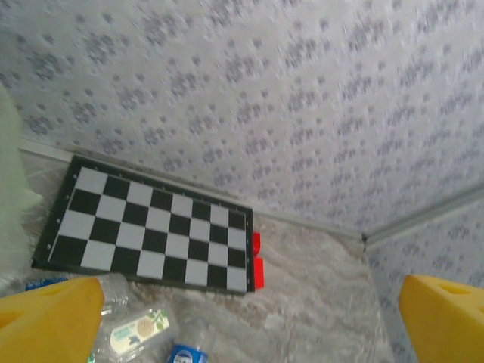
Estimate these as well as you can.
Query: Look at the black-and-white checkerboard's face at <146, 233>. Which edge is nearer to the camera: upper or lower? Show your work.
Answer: Normal (right, down, forward): (0.52, -0.48, -0.70)
Result: the lower edge
